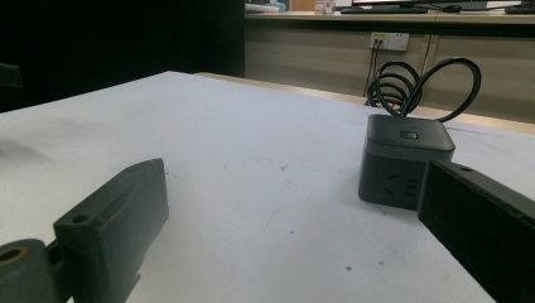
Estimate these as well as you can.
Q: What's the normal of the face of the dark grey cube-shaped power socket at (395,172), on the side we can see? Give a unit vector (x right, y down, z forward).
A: (-0.34, 0.47, -0.82)
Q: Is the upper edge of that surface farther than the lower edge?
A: No
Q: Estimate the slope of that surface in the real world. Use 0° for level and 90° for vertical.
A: 90°
